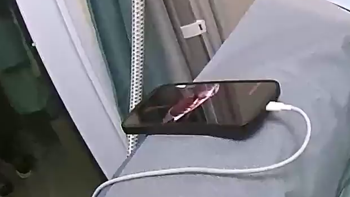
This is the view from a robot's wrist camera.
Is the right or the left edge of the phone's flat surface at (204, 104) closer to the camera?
Right
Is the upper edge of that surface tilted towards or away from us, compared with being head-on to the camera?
Away
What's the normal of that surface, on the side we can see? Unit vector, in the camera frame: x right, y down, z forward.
[-0.36, -0.82, -0.43]
